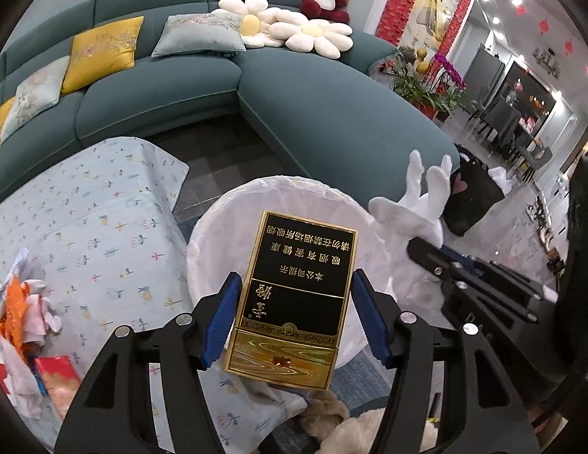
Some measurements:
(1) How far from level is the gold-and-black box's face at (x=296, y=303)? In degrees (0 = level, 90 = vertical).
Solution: 17°
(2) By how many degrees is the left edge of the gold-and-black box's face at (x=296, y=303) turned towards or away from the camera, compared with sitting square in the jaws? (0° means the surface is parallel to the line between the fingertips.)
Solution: 3° towards
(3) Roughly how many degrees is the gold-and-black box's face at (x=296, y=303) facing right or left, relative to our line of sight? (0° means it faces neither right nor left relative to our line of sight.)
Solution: 4° right
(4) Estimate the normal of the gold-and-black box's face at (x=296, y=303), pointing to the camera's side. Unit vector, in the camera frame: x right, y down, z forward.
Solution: x=0.06, y=-0.33, z=-0.94
